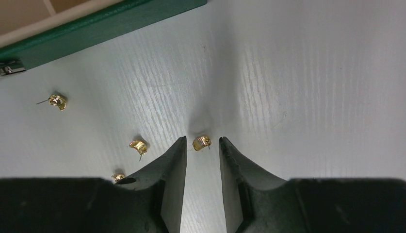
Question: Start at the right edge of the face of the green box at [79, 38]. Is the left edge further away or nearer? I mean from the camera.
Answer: Nearer

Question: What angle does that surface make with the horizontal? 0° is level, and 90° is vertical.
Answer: 90 degrees

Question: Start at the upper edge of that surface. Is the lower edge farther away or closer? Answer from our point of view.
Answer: Farther away

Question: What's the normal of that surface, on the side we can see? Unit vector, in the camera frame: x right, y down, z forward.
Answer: x=0.31, y=0.90, z=0.31

